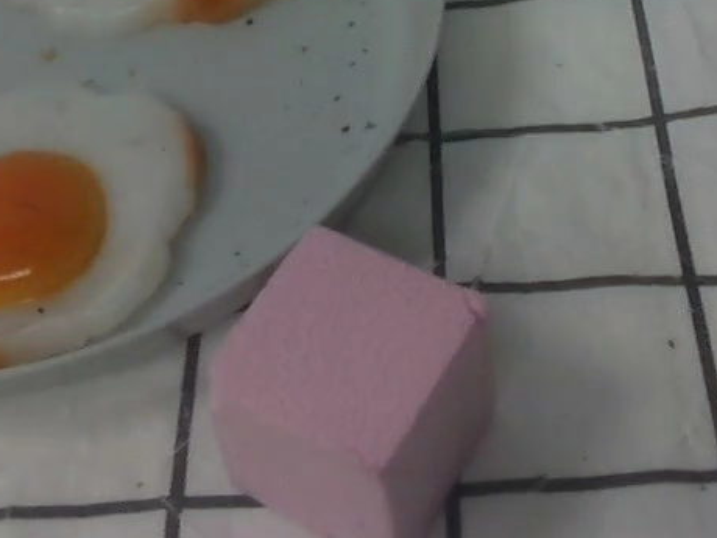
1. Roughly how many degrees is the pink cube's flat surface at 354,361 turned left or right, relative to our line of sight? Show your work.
Normal (right, down, forward): x=-0.13, y=-0.57, z=-0.81
Result: 9° left
